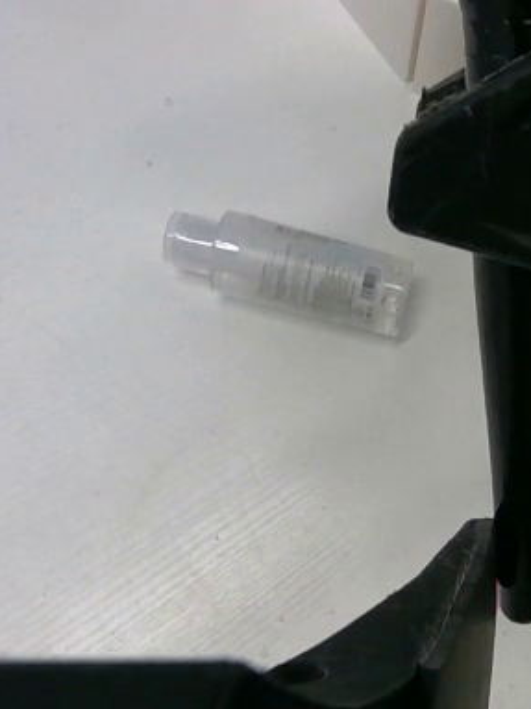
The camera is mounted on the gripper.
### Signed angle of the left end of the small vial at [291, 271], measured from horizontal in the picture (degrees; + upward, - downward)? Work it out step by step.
Ends: left [163, 240]; right [406, 299]
Result: 14

